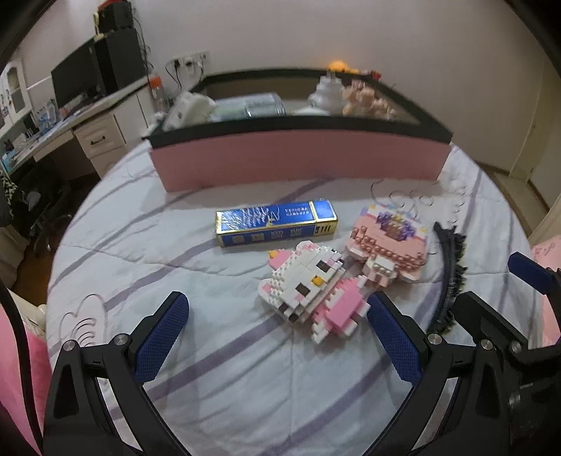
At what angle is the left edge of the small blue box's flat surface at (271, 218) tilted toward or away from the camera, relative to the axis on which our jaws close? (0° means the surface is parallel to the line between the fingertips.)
Away by 2 degrees.
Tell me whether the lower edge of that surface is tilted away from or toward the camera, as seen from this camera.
Toward.
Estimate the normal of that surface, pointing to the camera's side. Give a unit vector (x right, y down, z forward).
x=0.00, y=-0.61, z=-0.79
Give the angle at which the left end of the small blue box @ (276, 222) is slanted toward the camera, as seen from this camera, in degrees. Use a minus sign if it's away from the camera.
6
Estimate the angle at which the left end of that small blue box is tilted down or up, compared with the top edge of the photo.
Down by 7 degrees.
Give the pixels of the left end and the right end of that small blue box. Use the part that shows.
(215, 230) and (337, 215)
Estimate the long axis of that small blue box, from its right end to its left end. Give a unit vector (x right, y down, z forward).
x=-0.99, y=0.13, z=-0.10
